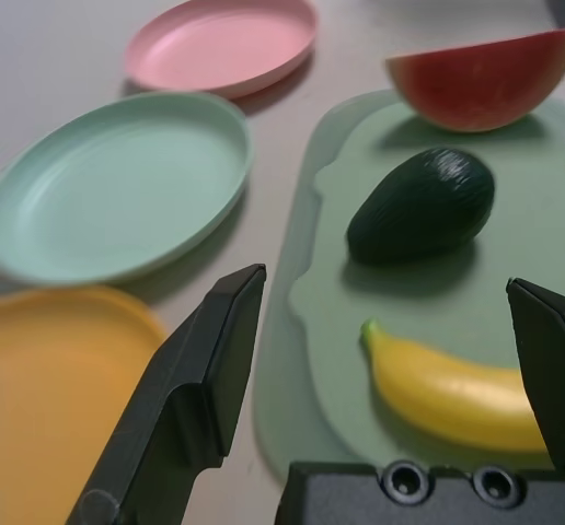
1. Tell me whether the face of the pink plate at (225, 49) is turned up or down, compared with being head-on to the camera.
up
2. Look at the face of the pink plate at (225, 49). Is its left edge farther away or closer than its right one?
farther away
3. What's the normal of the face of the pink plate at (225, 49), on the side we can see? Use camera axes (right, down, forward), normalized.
x=-0.22, y=-0.56, z=-0.80
